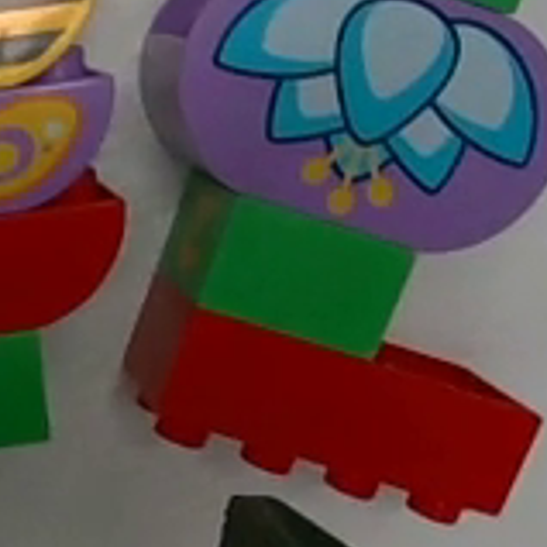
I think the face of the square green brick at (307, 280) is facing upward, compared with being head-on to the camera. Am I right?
no
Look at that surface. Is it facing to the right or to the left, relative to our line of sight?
to the right
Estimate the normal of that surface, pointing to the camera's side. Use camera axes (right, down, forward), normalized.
(0.28, 0.21, -0.94)
